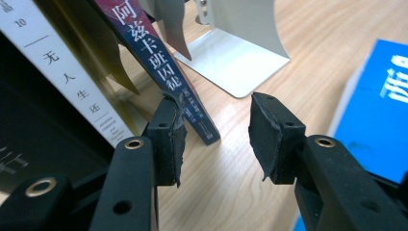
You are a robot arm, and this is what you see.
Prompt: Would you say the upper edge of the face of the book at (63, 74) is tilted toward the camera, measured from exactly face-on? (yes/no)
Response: Yes.

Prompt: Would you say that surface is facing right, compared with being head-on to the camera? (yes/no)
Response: Yes.

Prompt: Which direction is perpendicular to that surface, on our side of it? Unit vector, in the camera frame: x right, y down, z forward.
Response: x=0.71, y=0.47, z=-0.52

